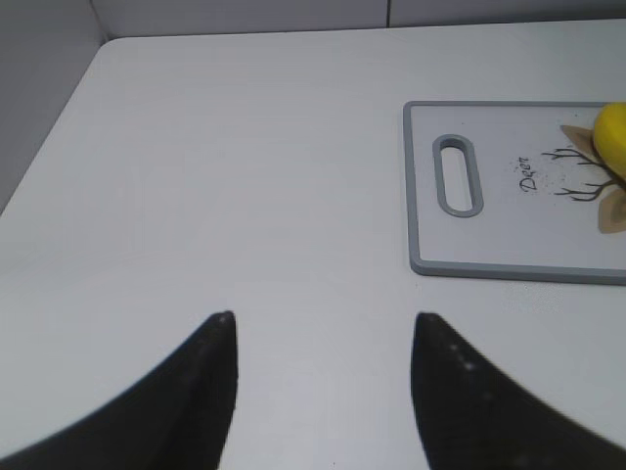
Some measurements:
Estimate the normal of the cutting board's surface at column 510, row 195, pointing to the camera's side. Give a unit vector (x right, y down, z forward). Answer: [-0.07, -0.61, -0.79]
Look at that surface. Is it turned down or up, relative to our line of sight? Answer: up
